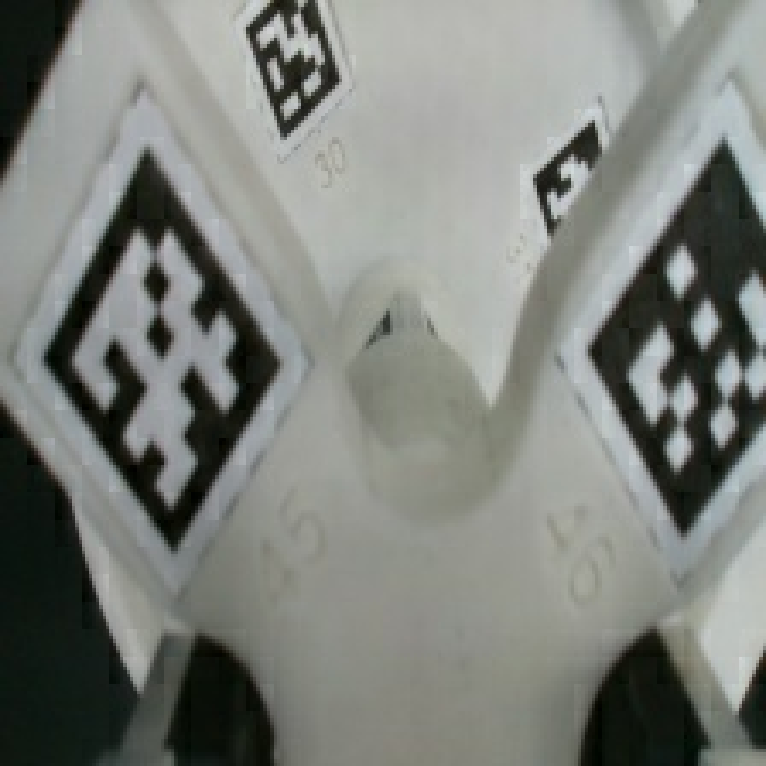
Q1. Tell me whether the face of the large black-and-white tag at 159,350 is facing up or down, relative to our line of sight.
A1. down

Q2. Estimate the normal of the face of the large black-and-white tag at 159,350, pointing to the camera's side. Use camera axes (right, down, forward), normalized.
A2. [0.01, 0.36, -0.93]

